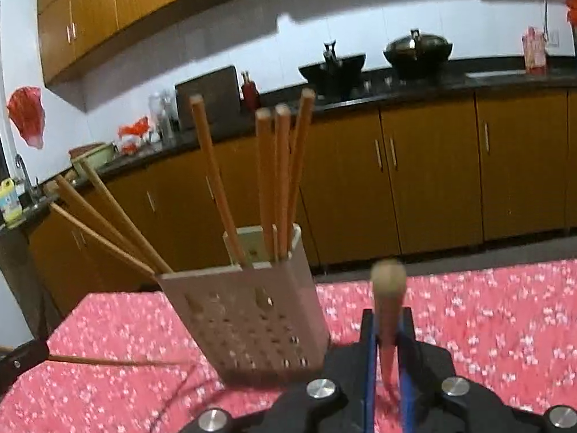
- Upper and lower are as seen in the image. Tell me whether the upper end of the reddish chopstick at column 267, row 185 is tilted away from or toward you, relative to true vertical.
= Toward.
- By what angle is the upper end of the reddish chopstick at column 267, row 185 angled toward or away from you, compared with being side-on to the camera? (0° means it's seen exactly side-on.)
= 45 degrees toward.
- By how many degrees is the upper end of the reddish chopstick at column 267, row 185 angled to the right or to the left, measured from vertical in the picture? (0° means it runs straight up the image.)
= 2 degrees left.
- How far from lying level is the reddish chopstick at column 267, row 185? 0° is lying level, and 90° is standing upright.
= 60 degrees.
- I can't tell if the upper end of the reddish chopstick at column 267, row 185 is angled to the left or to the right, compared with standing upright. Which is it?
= Right.
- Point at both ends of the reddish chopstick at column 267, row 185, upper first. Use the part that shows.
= column 266, row 108 and column 271, row 262
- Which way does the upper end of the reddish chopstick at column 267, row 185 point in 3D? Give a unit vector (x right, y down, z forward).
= [0.01, -0.67, -0.74]
